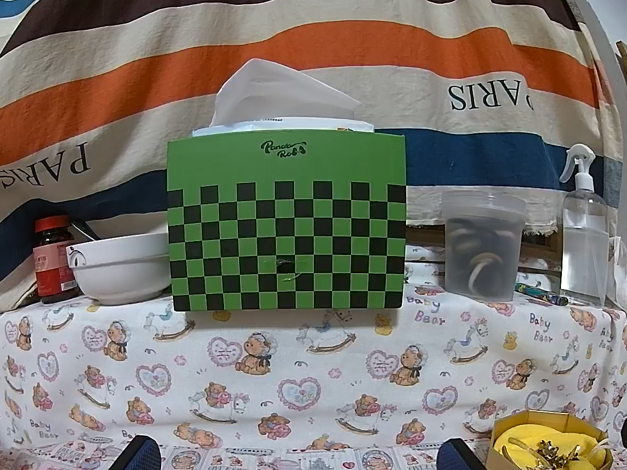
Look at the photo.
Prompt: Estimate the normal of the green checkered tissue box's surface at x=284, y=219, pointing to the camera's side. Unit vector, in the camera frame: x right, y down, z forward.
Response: x=0.06, y=0.03, z=-1.00

